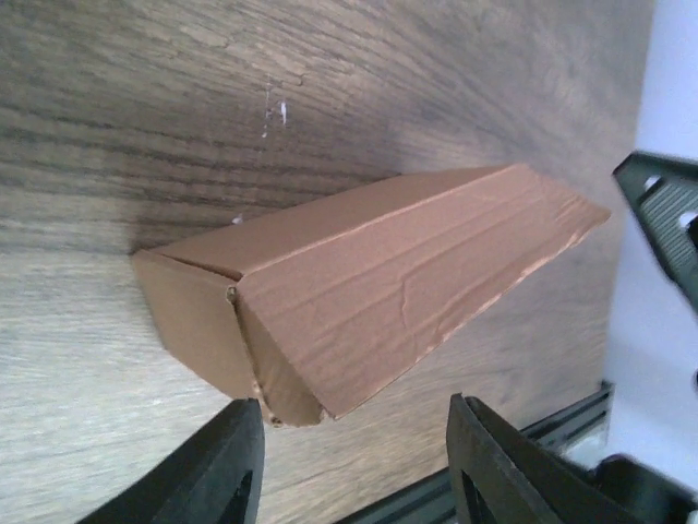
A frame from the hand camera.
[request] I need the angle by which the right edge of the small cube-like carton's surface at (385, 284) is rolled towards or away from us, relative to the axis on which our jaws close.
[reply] away by 19 degrees
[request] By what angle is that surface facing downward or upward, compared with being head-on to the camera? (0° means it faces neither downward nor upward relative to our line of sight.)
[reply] up by 40 degrees
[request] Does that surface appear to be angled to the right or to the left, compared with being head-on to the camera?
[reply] right
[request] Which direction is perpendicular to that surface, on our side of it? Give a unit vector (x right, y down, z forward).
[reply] (0.31, -0.64, -0.70)
